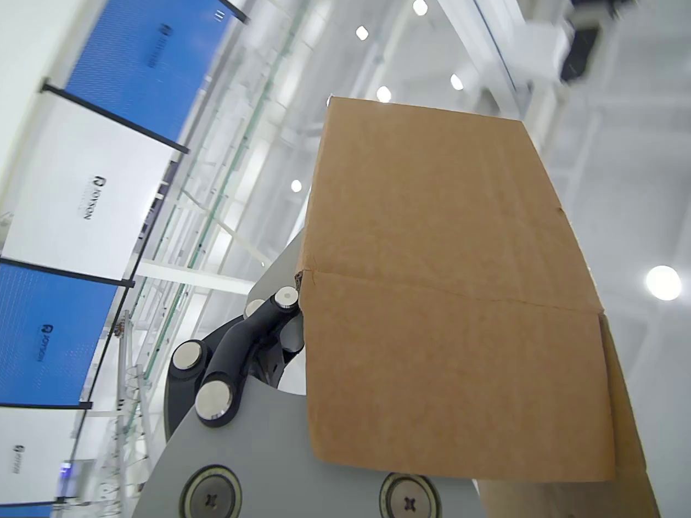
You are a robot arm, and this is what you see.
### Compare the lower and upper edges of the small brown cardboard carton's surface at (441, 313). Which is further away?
the upper edge

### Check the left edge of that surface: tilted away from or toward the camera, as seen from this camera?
toward the camera

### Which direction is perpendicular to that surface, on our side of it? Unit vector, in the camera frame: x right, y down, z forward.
x=0.07, y=-0.36, z=-0.93

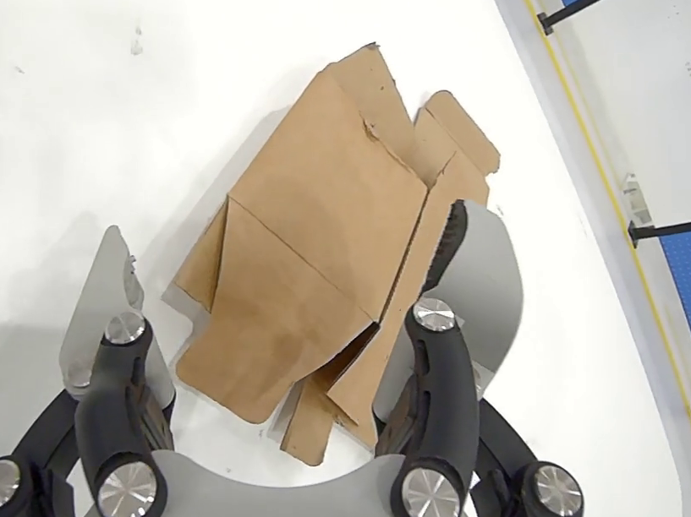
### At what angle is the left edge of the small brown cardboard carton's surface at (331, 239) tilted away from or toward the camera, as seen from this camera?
toward the camera by 38 degrees

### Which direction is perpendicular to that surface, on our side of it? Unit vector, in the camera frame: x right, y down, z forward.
x=0.63, y=-0.12, z=-0.77

